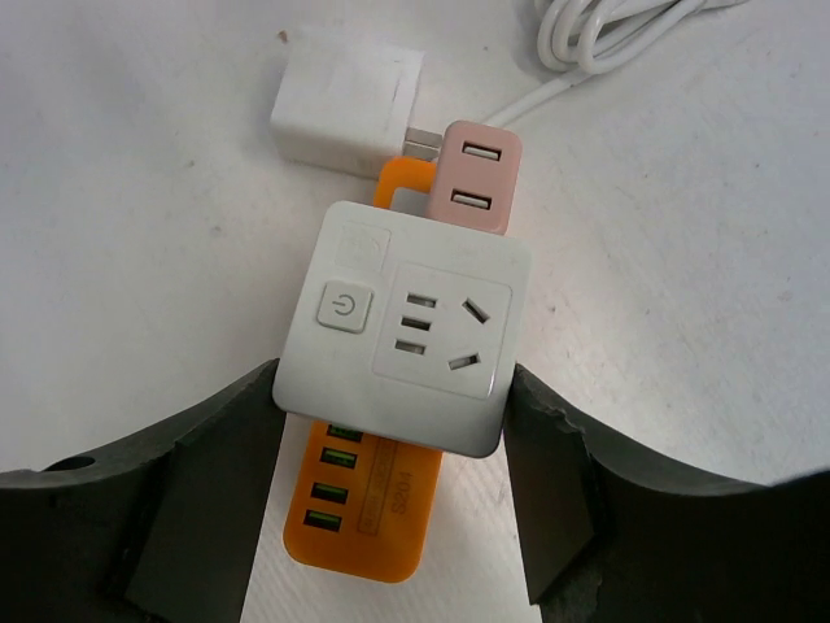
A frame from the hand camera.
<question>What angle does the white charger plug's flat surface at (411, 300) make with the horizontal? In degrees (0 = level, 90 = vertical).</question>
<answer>4°</answer>
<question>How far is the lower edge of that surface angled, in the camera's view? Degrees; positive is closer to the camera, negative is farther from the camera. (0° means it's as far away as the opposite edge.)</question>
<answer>14</answer>
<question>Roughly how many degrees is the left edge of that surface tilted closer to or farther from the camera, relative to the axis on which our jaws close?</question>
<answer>closer to the camera by 1°</answer>
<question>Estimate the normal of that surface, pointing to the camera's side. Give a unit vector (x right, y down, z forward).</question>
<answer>x=0.02, y=-0.22, z=-0.98</answer>
